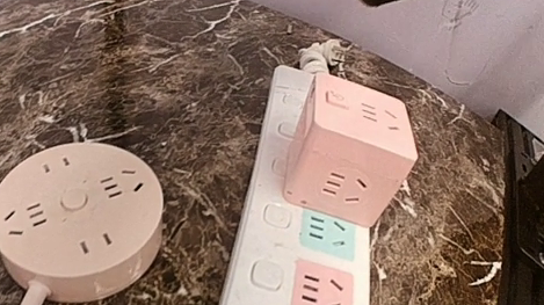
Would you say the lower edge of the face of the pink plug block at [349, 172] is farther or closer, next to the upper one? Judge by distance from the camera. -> farther
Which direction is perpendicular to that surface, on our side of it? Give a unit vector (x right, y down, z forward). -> [-0.11, 0.63, -0.77]
